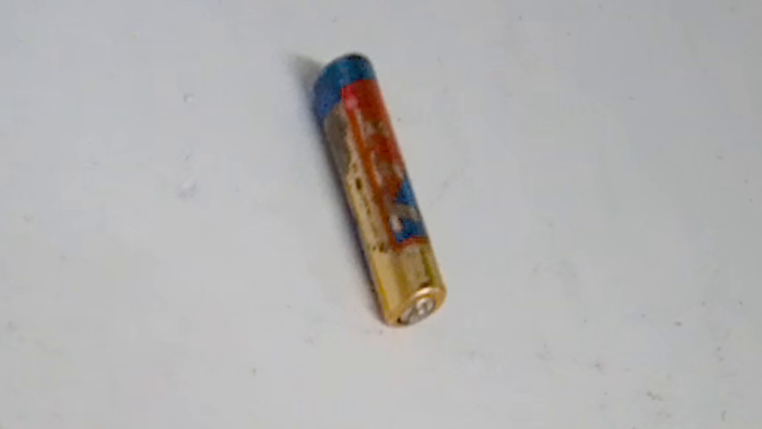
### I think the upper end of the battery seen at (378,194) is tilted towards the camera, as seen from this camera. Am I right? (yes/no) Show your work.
Ends: upper (334,59); lower (419,319)
Axis, lower to upper (right, down, forward): x=-0.35, y=-0.82, z=0.44
Result: no

